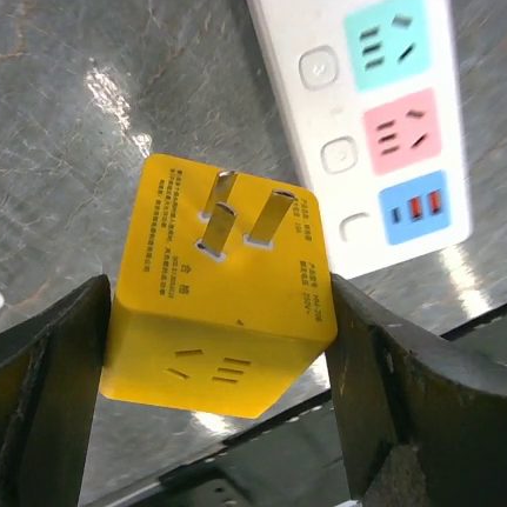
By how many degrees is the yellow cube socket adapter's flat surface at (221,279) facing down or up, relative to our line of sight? up by 30 degrees
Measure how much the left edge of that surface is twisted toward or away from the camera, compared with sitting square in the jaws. toward by 16 degrees
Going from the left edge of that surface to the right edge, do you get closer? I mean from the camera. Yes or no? no
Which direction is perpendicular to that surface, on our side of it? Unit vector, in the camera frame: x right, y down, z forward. [0.32, -0.53, -0.78]
